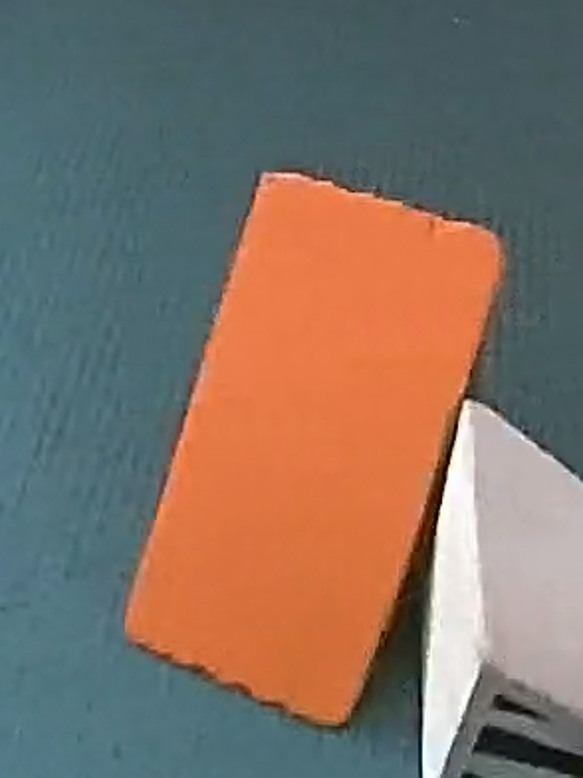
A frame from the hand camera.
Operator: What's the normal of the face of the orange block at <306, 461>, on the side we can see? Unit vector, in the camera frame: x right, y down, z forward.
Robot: [-0.28, 0.04, -0.96]
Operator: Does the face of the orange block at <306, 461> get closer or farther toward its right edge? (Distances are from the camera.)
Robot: closer
